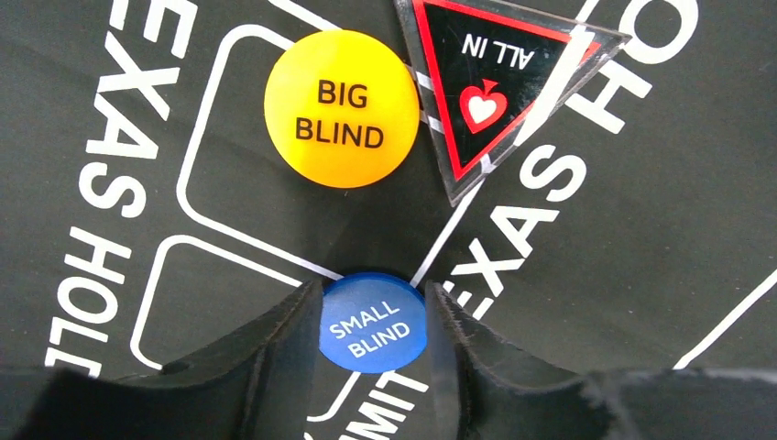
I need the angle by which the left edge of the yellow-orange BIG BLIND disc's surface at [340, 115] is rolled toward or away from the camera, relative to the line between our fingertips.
0°.

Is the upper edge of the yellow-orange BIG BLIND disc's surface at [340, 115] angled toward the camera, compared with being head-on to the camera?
Yes.

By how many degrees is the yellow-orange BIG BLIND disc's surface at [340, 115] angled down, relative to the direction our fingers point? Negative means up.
-25

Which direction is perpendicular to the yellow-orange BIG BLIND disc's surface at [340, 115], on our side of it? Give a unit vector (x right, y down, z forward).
[-0.01, 0.39, -0.92]

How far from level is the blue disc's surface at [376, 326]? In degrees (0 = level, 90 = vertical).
0°.

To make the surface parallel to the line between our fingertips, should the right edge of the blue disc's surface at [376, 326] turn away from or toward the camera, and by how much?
0°.

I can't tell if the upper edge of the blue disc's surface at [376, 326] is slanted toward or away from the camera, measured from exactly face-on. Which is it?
Toward.

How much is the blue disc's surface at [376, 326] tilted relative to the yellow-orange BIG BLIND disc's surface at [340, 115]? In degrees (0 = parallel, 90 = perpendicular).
1°.

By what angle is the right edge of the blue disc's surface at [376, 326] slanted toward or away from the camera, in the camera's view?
2° toward.

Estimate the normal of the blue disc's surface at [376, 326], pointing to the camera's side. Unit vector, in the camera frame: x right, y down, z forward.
[0.00, 0.41, -0.91]

